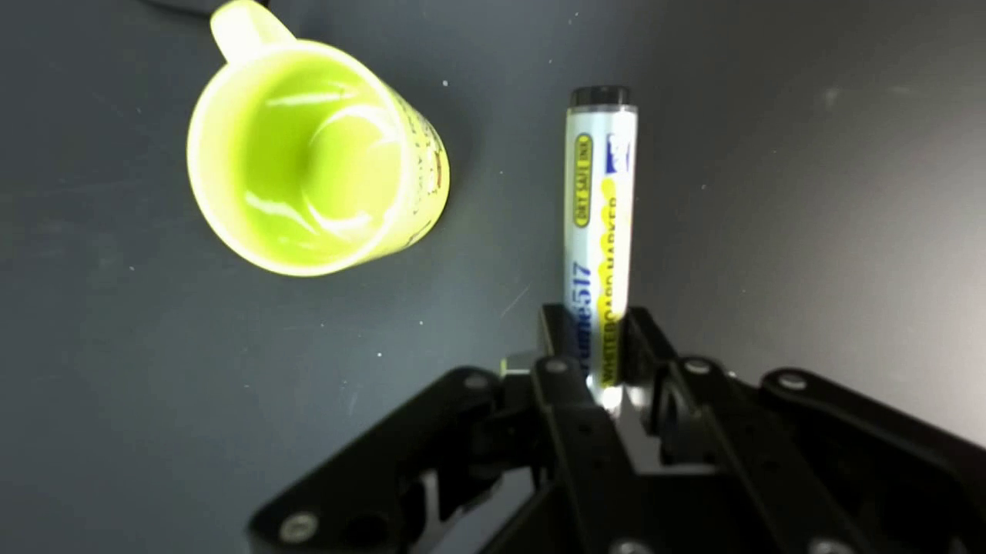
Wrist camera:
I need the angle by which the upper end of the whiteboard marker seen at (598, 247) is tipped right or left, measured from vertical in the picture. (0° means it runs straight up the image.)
right by 1°
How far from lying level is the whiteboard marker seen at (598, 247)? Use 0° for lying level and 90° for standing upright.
5°
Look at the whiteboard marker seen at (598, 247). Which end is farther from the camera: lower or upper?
lower
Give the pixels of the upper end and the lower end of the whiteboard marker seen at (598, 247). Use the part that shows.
(601, 86) and (596, 402)
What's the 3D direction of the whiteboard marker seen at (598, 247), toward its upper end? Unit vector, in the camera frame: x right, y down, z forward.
[-0.03, -0.98, -0.22]
